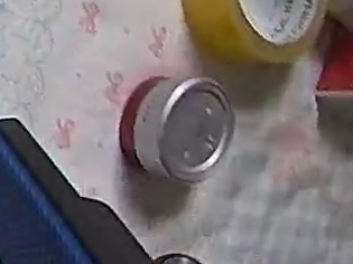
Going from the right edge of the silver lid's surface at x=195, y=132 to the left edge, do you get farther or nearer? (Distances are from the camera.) nearer
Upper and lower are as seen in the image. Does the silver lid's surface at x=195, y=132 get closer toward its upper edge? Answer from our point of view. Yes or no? yes
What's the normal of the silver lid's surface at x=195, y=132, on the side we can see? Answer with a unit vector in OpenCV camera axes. x=0.60, y=0.14, z=-0.79
